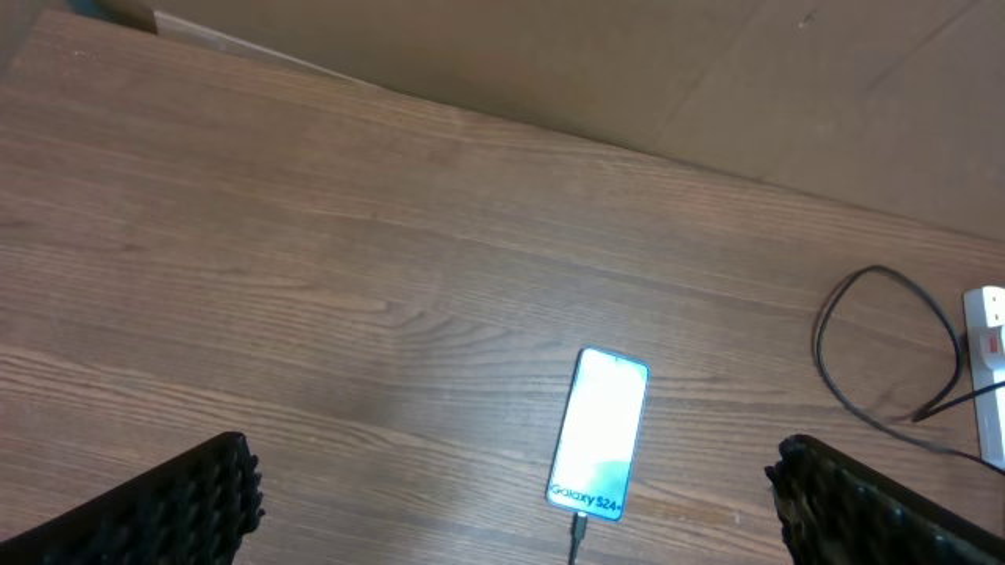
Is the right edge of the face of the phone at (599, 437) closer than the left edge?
no

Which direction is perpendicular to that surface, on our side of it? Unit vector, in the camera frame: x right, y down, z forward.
[0.11, -0.30, -0.95]

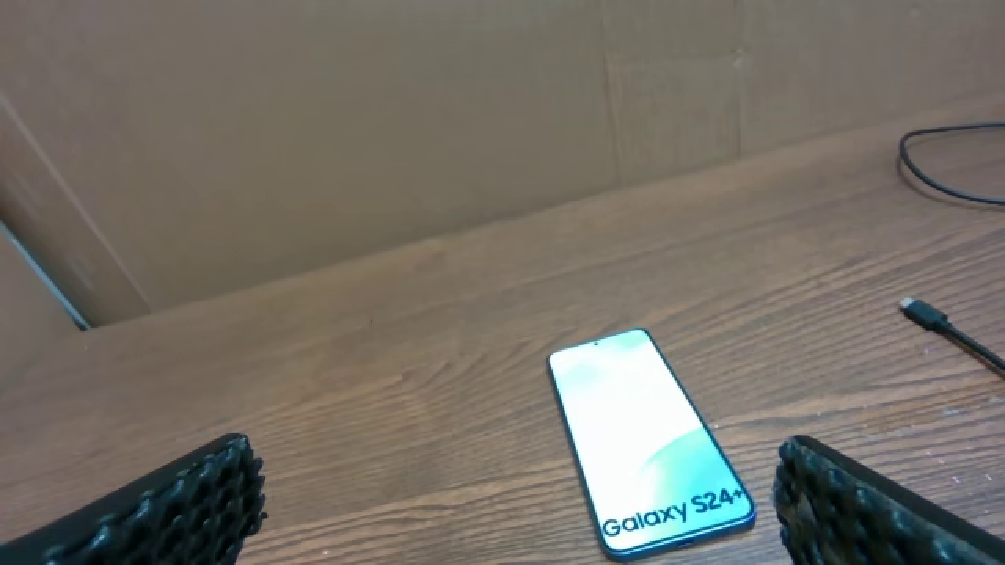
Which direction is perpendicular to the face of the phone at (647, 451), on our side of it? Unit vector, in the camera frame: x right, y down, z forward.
[-0.25, -0.83, -0.50]

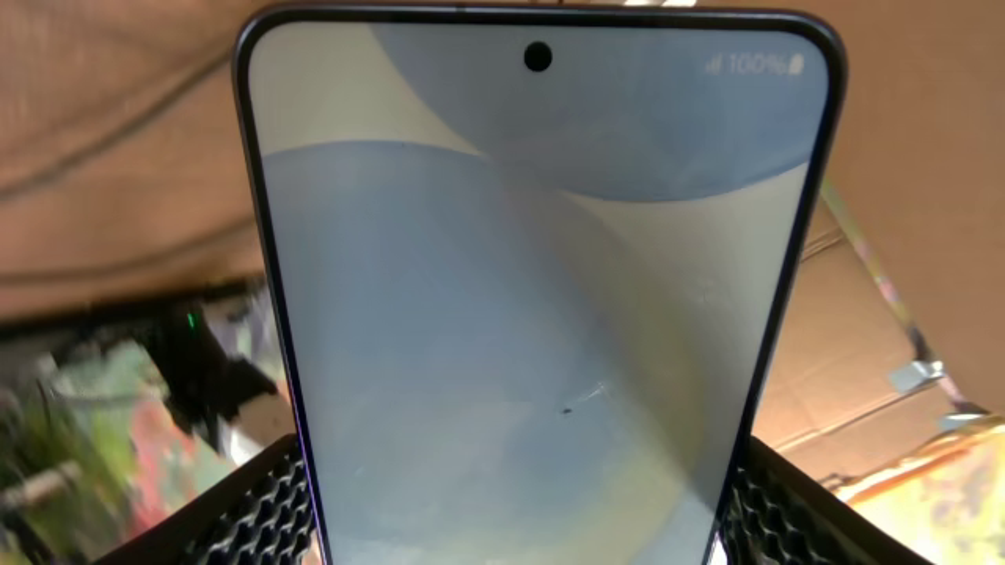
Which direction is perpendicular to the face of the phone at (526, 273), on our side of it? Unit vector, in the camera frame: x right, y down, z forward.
[-0.04, 0.39, -0.92]

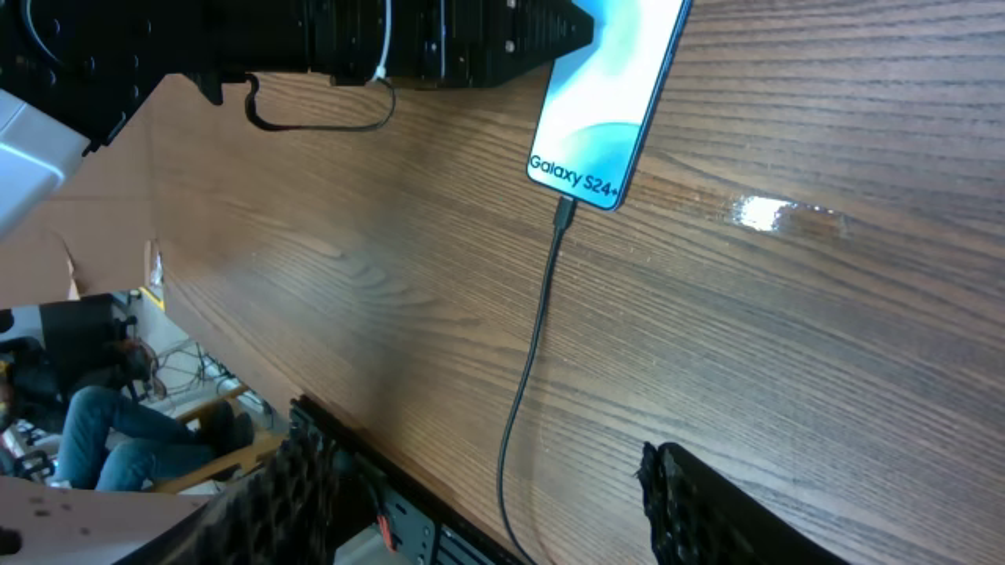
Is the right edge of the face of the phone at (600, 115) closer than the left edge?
yes

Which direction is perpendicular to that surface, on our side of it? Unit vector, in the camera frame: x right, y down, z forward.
[-0.60, 0.19, -0.77]

